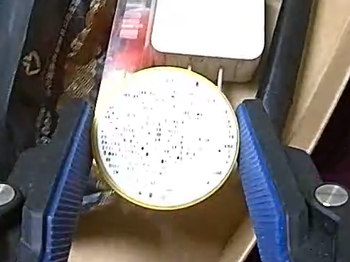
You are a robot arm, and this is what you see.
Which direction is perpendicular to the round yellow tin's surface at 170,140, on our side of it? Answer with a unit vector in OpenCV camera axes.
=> [0.07, -0.30, -0.95]
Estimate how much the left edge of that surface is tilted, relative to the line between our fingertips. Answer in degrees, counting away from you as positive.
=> -2
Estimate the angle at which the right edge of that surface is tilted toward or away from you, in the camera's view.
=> Away by 4 degrees.
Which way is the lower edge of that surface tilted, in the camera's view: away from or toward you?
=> Toward.
